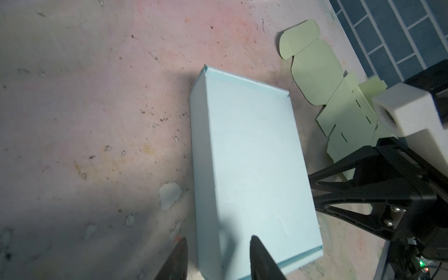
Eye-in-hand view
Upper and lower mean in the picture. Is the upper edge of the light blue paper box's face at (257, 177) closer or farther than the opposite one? farther
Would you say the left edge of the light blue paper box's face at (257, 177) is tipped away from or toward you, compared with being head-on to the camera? toward me
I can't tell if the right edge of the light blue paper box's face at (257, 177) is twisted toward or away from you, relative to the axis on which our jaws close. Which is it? away from me
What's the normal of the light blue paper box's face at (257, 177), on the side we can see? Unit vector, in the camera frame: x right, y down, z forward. x=0.49, y=-0.33, z=-0.81
